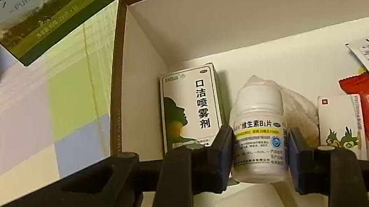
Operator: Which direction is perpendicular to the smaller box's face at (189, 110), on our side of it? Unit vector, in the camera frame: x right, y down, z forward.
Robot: x=-0.31, y=-0.40, z=-0.86
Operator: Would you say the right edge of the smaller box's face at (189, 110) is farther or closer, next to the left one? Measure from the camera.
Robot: closer
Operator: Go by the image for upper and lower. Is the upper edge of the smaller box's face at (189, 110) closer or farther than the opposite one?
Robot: farther
